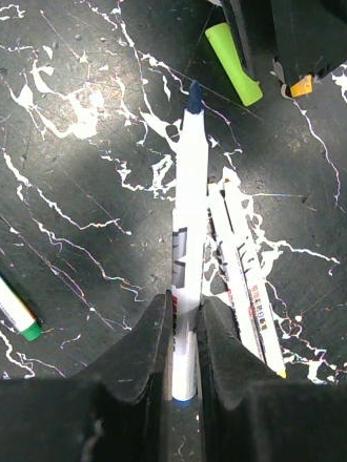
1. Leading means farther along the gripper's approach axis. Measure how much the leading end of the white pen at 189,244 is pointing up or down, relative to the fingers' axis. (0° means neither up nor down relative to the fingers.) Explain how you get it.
Ends: upper 197,82; lower 181,403
Axis, lower to upper (right, down, forward): [0.02, -0.86, -0.50]
Fingers: [0.03, -0.73, 0.69]
Result: Up by 73°
